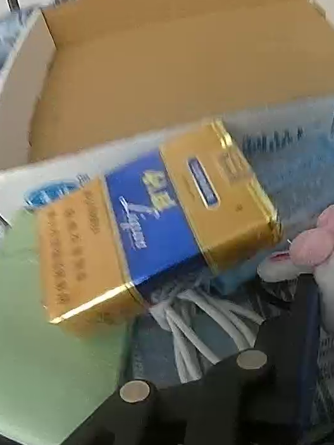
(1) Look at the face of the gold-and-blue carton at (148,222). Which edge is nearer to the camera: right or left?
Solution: Right.
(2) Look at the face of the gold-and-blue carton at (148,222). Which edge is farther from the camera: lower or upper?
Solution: Upper.
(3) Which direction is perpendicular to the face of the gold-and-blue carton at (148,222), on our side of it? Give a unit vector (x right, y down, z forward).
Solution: [-0.29, -0.51, -0.81]
